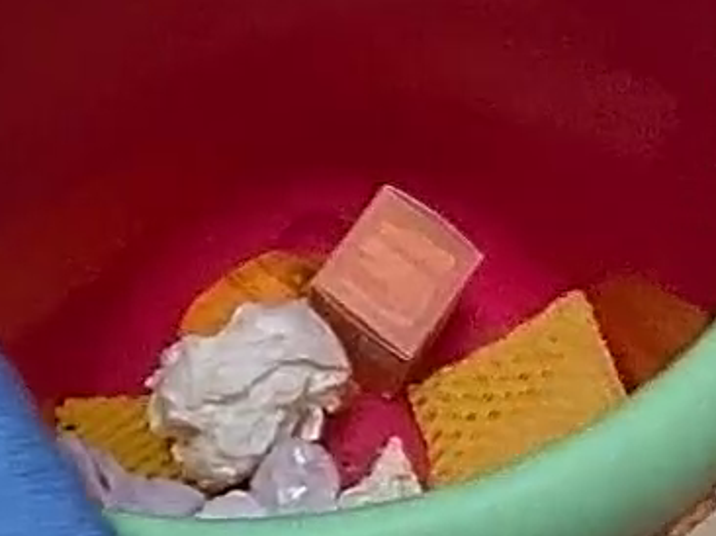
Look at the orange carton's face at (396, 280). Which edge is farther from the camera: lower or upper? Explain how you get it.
Normal (right, down, forward): (0.11, -0.35, -0.93)
Result: Upper.

